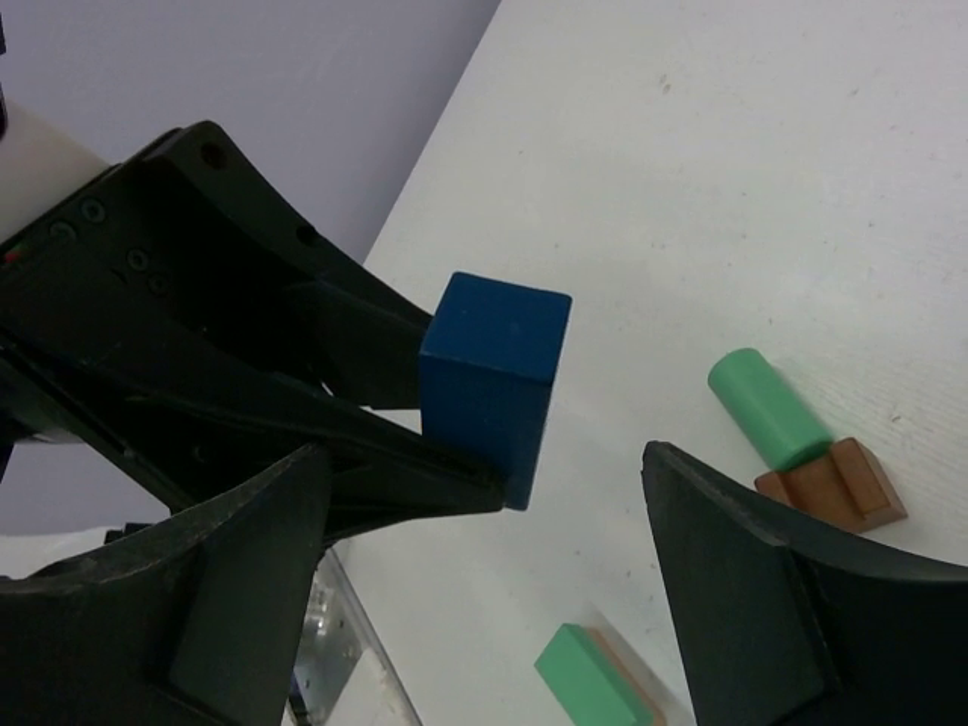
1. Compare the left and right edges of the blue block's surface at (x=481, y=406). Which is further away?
The left edge
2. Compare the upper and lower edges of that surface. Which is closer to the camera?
The upper edge
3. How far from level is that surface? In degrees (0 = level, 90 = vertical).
67°
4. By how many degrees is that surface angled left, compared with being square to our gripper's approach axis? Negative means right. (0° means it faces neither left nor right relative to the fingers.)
14
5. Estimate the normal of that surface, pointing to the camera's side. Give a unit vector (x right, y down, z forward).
(-0.26, 0.65, -0.72)
